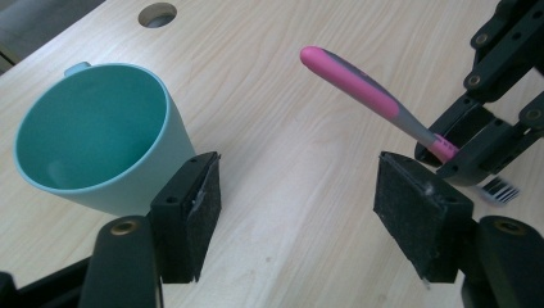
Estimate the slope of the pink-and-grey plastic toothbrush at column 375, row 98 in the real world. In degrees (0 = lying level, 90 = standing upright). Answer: 40°
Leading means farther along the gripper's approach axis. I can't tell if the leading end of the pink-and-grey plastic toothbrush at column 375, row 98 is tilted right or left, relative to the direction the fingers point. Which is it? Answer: right
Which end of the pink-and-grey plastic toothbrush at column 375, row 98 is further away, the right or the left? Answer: right
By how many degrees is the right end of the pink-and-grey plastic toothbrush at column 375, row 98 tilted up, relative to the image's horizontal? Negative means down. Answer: -36
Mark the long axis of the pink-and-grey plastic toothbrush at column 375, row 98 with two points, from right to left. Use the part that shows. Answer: column 453, row 156 and column 304, row 46
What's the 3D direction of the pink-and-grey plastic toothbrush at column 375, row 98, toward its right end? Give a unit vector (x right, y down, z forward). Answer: x=0.80, y=0.35, z=0.49
